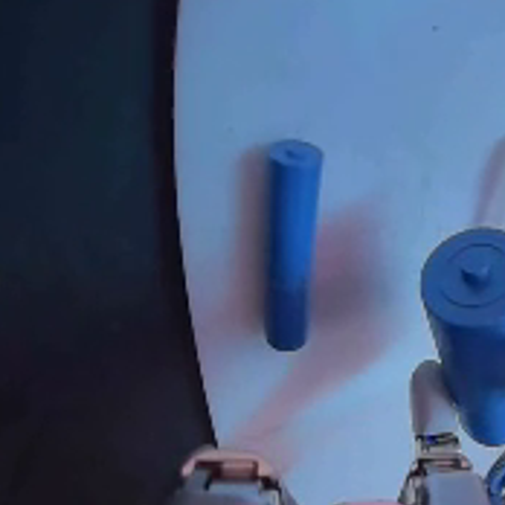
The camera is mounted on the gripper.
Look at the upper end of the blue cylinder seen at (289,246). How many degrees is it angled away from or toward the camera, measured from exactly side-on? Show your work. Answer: Ends: upper (299,142); lower (285,349)
Axis, lower to upper (right, down, forward): (-0.01, -0.85, -0.52)
Result: toward by 32°
